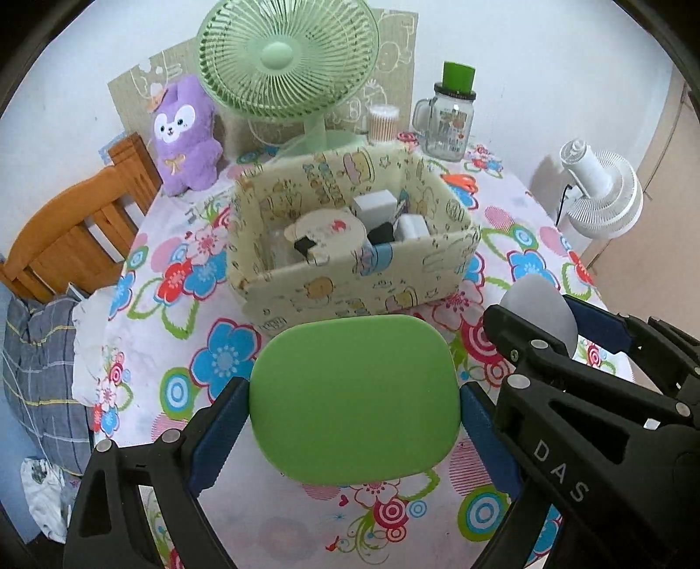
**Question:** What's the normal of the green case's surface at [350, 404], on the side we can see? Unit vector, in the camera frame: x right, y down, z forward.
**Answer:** x=0.00, y=-0.39, z=-0.92

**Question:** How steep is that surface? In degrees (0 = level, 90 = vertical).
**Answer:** 12 deg

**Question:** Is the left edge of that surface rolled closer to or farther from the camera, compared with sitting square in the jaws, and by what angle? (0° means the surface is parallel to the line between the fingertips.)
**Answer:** 0 deg

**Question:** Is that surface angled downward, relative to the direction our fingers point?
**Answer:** no

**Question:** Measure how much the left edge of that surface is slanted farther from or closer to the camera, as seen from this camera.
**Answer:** 0 deg

